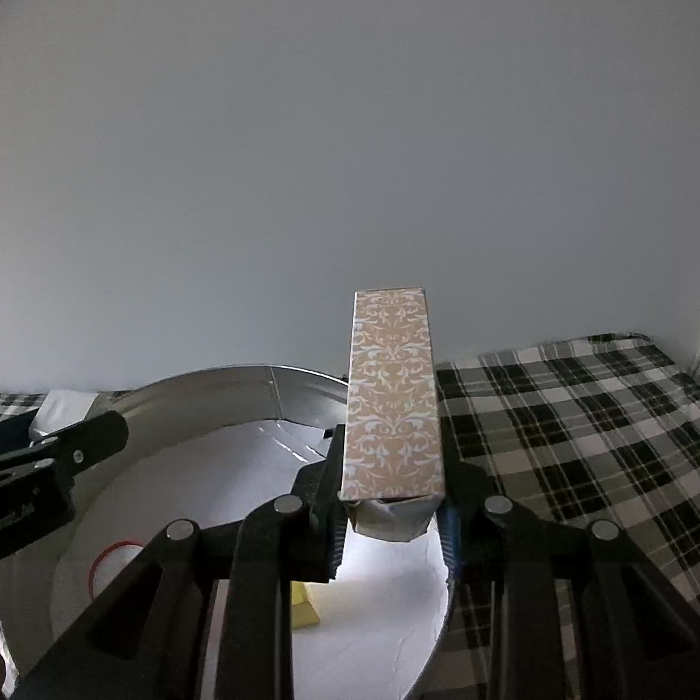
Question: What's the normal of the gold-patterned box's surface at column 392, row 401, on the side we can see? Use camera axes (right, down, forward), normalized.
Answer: [-0.21, -0.64, -0.73]

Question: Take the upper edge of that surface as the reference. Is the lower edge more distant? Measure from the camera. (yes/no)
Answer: no

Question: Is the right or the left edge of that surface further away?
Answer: the left edge

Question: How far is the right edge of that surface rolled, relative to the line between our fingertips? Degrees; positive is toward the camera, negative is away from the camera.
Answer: 8

